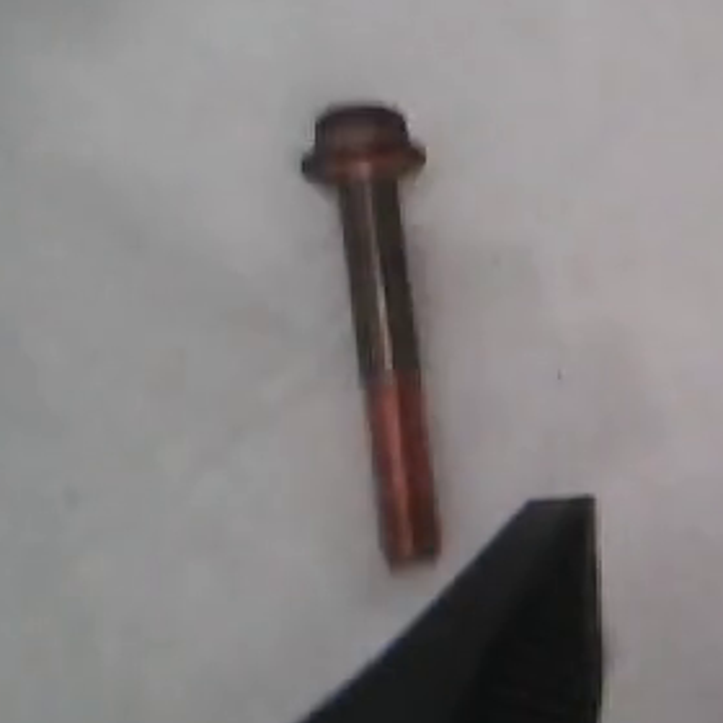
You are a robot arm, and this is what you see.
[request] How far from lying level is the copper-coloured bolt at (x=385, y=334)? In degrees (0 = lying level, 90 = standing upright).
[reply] 4 degrees.
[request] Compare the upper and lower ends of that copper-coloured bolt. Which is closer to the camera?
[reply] Lower.
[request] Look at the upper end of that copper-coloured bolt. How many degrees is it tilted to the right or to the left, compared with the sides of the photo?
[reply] 7 degrees left.
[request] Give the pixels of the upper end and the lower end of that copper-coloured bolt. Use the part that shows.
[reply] (x=355, y=104) and (x=415, y=567)
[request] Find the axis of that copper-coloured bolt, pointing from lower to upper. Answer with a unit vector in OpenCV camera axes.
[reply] x=-0.13, y=-0.98, z=0.13
